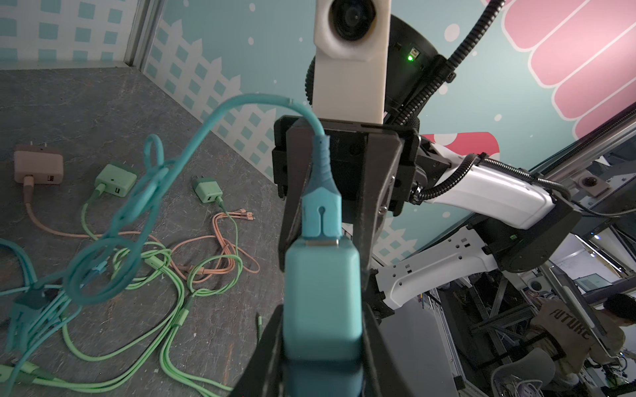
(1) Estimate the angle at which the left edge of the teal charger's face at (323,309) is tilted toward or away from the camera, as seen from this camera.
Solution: 0 deg.
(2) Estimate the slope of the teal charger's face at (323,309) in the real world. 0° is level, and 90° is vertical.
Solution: 56 deg.
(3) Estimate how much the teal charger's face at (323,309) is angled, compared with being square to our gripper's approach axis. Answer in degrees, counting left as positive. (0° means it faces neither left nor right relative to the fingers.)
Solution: 1
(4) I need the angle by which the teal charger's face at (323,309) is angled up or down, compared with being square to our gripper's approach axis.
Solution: 37 deg up.
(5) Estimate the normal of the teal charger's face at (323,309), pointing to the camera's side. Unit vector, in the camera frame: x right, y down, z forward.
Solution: [-0.03, -0.16, -0.99]
